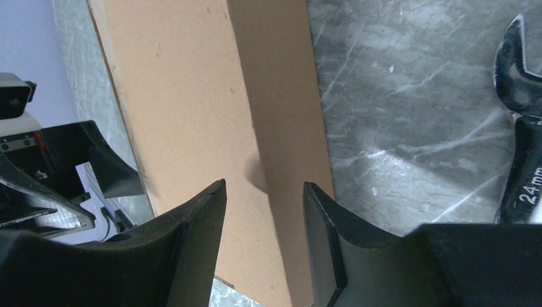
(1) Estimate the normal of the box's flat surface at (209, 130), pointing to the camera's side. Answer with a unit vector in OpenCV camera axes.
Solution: [-0.67, 0.30, -0.68]
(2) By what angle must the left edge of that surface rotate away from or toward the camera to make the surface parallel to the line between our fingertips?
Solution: Turn it 41 degrees toward the camera
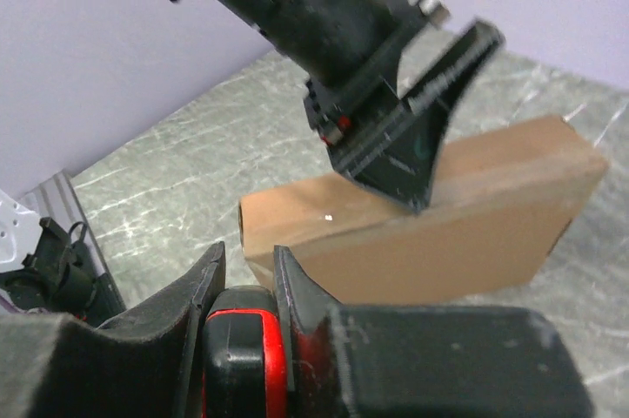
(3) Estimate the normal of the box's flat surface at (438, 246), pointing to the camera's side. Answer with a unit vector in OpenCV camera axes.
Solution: [0.21, 0.77, -0.60]
